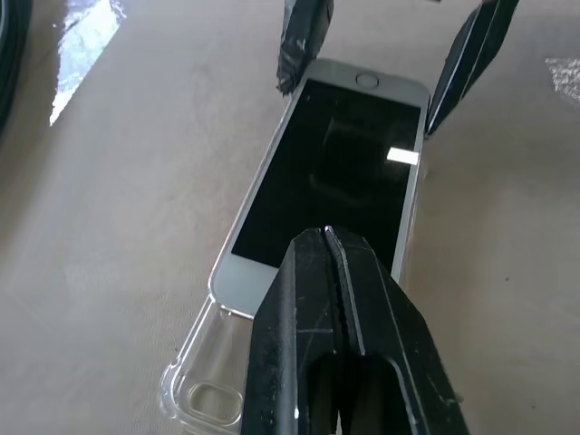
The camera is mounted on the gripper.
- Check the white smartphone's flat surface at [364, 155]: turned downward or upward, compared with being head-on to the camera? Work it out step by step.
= Normal (right, down, forward): x=0.03, y=-0.49, z=-0.87
Result: up
